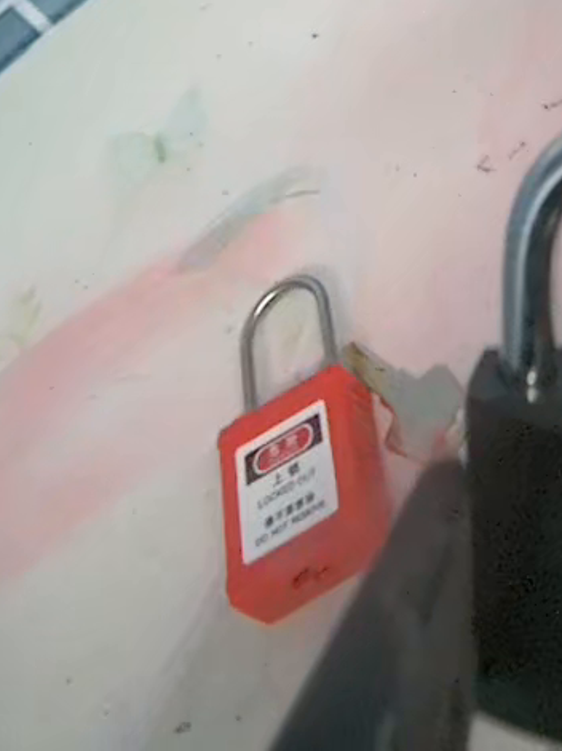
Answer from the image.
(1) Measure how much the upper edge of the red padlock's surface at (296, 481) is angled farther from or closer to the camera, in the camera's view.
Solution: 25 degrees farther from the camera
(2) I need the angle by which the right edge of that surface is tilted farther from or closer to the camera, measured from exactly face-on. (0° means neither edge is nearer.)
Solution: 33 degrees closer to the camera
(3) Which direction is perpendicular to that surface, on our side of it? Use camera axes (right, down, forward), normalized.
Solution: x=-0.52, y=-0.43, z=-0.74
